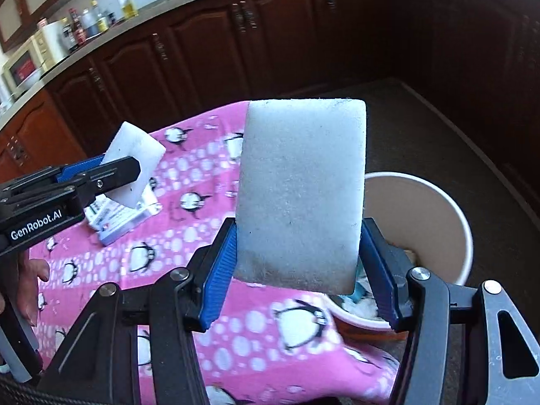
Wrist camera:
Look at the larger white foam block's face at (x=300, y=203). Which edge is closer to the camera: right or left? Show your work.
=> Normal (right, down, forward): x=-0.29, y=-0.05, z=-0.96
Result: right
